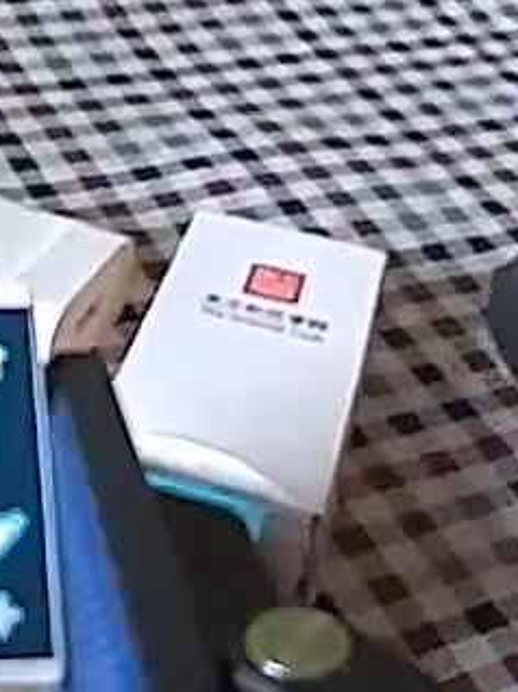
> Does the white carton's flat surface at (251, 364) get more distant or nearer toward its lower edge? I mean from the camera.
Nearer.
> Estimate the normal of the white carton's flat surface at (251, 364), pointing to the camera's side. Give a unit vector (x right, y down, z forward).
x=0.19, y=-0.76, z=-0.62
